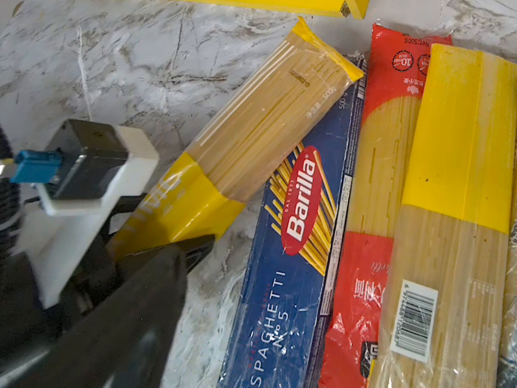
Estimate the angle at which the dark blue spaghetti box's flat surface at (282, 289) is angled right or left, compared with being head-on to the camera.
26 degrees left.
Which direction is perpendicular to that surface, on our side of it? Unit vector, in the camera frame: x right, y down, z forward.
x=-0.49, y=-0.24, z=-0.84
